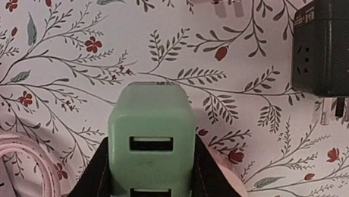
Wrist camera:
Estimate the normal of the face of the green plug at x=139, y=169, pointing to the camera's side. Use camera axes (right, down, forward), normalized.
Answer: (0.09, 0.28, -0.95)
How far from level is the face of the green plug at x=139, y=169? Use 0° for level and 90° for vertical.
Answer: 16°
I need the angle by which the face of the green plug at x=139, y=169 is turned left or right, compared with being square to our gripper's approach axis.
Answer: 0°
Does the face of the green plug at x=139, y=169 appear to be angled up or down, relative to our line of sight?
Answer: down
